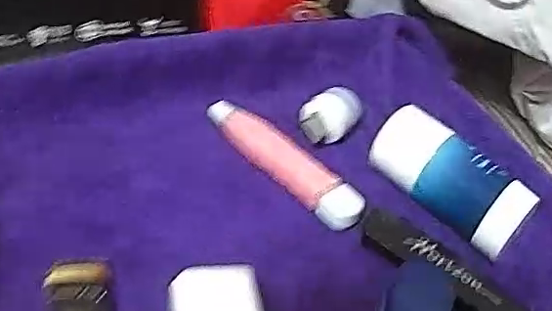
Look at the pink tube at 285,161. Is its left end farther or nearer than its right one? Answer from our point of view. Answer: Farther
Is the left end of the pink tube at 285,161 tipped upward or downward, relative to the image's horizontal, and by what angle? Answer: 38° up
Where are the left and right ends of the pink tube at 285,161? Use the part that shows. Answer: 211,106 and 357,219
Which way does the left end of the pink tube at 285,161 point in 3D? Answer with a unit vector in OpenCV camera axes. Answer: x=-0.68, y=-0.53, z=0.51
